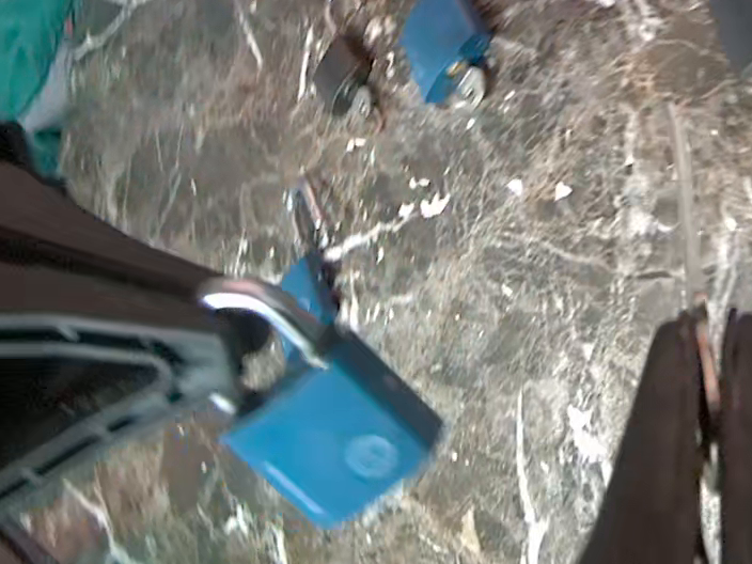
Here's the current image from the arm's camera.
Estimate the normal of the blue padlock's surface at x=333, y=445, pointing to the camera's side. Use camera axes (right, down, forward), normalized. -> [-0.26, 0.53, -0.81]
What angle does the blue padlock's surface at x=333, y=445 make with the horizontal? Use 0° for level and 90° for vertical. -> 45°.
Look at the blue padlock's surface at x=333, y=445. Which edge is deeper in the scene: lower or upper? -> Lower.
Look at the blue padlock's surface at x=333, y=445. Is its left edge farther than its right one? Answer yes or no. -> Yes.
